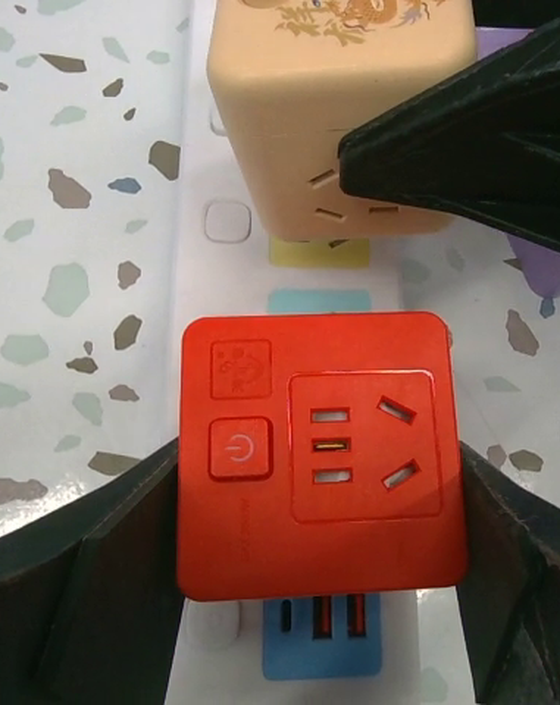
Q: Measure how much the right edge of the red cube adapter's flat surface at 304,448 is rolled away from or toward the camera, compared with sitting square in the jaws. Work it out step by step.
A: Normal (right, down, forward): x=-0.06, y=-0.26, z=-0.96
Line between the fingertips: x=0.99, y=0.00, z=-0.11
Result: away from the camera by 3°
